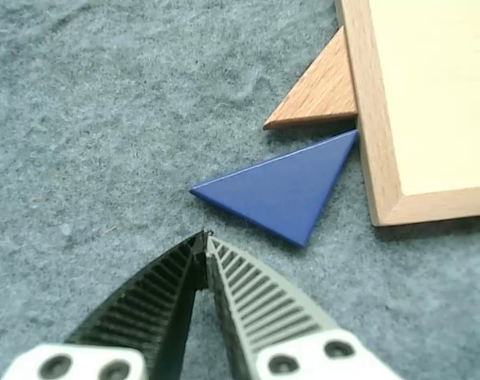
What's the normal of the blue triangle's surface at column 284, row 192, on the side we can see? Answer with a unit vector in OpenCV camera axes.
[-0.06, -0.14, -0.99]

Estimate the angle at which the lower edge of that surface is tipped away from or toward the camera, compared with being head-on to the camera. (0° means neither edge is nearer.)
8 deg toward

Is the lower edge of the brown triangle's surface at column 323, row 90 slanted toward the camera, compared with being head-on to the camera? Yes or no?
yes

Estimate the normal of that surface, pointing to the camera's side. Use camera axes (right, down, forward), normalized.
[-0.01, -0.11, -0.99]

